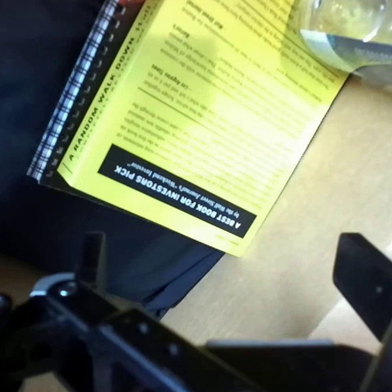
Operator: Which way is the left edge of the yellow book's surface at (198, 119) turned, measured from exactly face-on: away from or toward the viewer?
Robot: Toward the viewer.
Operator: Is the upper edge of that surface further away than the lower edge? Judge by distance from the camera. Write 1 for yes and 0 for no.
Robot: 0
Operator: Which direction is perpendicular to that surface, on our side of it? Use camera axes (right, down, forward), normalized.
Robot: [0.39, 0.33, -0.86]
